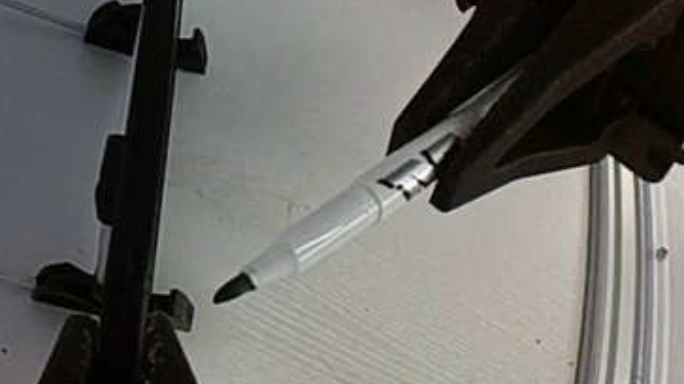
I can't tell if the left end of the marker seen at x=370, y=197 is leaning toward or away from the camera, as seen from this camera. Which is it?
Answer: toward the camera
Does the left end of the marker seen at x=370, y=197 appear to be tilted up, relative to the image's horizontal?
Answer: no
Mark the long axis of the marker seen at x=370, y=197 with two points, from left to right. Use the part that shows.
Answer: x=217, y=305 and x=514, y=75
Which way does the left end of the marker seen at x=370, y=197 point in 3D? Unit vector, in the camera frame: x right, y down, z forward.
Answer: (-0.71, 0.51, -0.48)
